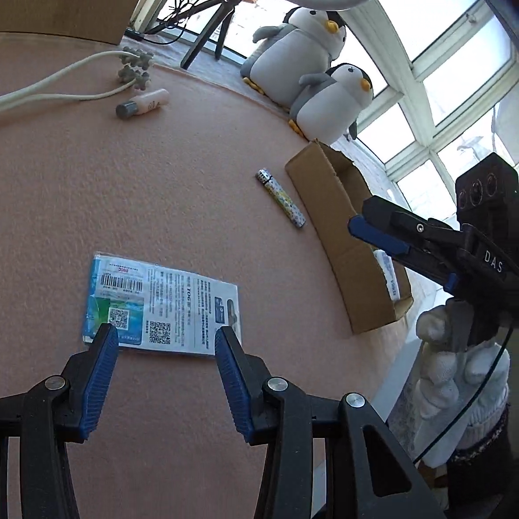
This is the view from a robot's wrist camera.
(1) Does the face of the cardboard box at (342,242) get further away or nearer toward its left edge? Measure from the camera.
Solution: further away
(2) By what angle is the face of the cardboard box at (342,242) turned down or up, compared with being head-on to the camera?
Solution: 3 degrees down
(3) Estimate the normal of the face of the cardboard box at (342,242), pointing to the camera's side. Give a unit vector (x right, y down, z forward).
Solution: (-0.68, 0.10, -0.73)
